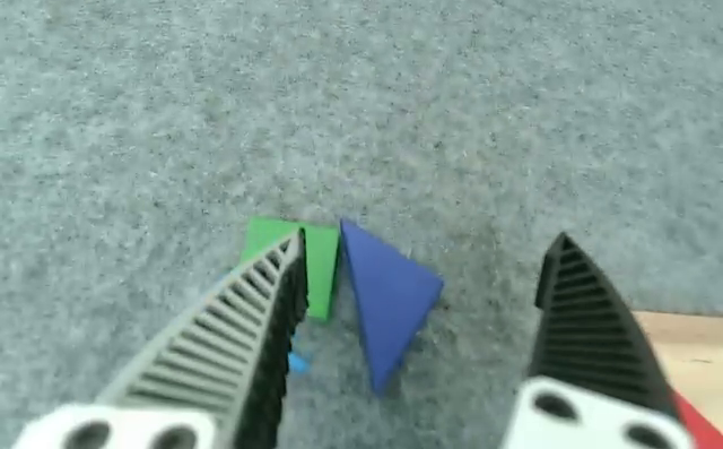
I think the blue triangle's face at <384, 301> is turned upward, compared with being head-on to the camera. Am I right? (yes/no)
yes
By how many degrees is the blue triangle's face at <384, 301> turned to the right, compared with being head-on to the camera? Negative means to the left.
9
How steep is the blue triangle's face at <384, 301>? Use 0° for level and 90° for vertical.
5°
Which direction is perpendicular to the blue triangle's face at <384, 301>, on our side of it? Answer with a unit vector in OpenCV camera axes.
x=0.11, y=-0.40, z=-0.91
